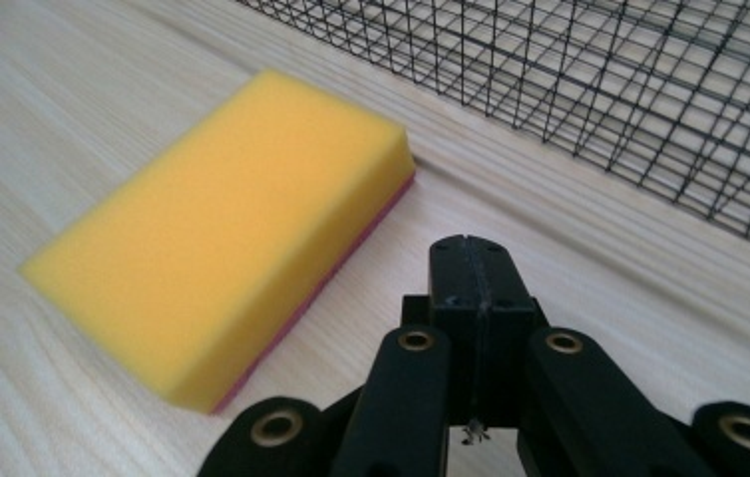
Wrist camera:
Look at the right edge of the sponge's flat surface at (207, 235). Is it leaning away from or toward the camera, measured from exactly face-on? Toward the camera.
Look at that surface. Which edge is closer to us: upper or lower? The lower edge.
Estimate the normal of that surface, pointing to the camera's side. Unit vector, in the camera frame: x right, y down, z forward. (-0.16, -0.49, -0.86)
